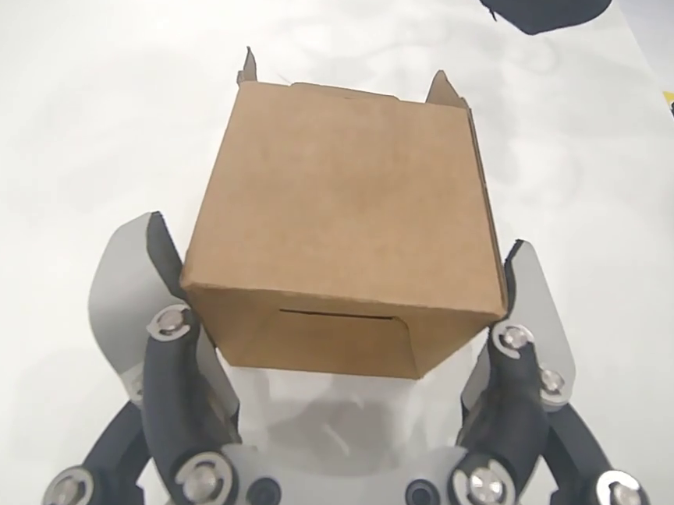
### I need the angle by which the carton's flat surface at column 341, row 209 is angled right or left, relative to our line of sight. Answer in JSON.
{"direction": "right", "degrees": 5}

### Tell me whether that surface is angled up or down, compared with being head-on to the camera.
Up

